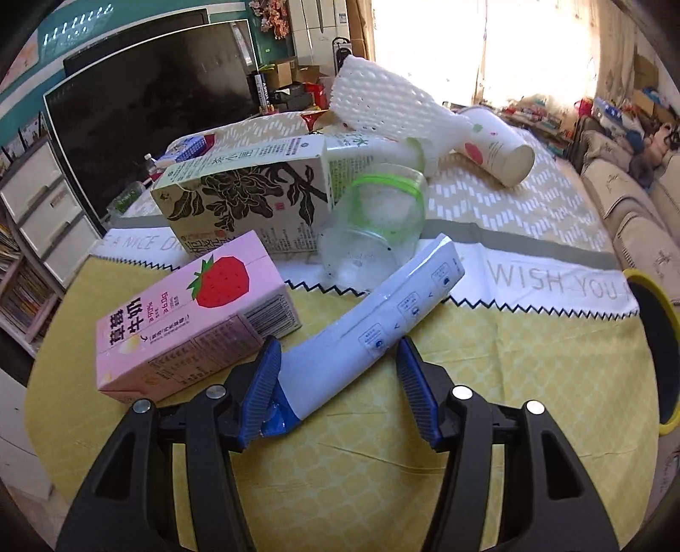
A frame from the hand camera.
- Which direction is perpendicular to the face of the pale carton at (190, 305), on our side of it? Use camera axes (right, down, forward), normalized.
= x=-0.11, y=-0.60, z=-0.79
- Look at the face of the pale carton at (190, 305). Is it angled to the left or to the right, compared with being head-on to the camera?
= Left
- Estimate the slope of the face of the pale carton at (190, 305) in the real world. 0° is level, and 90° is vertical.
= 2 degrees
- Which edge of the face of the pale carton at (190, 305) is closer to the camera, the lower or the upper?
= Lower
